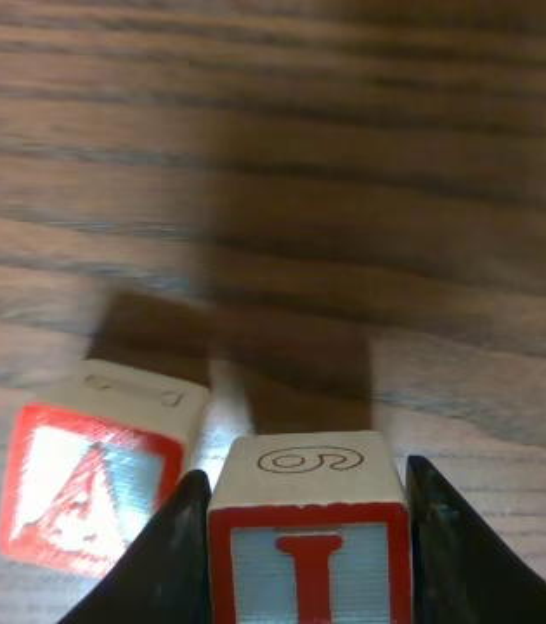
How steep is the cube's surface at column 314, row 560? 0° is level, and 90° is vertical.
6°
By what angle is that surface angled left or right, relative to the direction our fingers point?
right by 2°
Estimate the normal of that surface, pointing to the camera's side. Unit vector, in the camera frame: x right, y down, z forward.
[-0.02, 0.05, -1.00]
